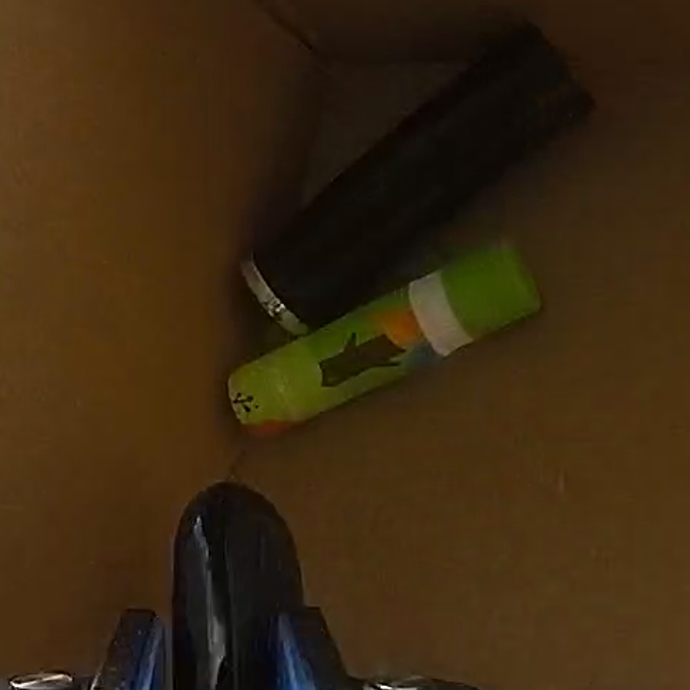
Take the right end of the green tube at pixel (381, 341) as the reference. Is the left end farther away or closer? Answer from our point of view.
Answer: Farther away.
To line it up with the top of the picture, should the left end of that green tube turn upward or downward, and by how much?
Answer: Turn it upward by 26°.
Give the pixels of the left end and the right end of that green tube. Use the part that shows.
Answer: (234, 413) and (527, 269)
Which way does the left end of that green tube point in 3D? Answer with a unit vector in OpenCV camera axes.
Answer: x=-0.85, y=0.42, z=0.31
